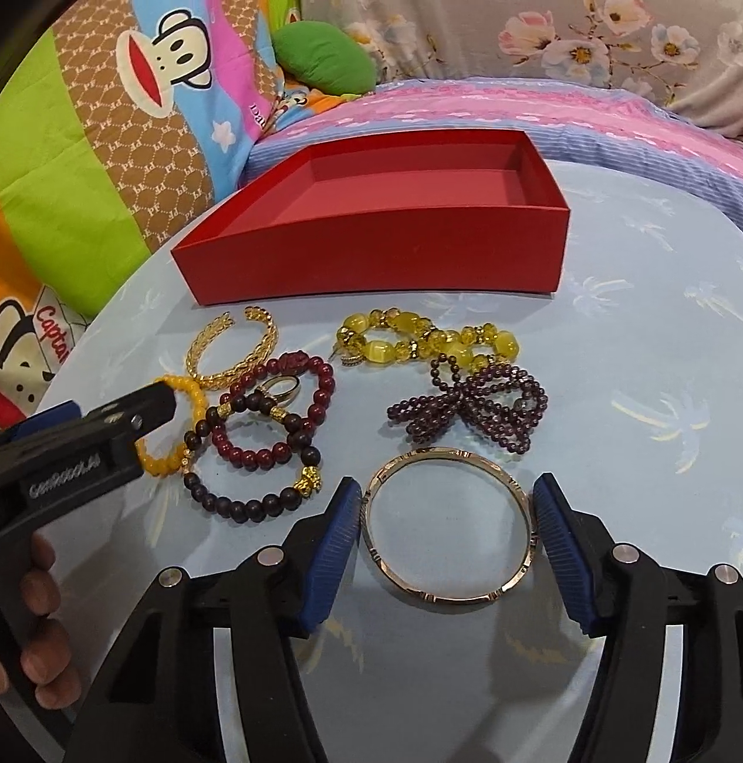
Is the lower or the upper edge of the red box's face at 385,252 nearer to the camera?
the upper edge
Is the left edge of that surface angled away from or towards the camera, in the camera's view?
away from the camera
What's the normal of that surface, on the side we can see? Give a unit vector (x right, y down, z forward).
(-0.20, 0.79, -0.59)
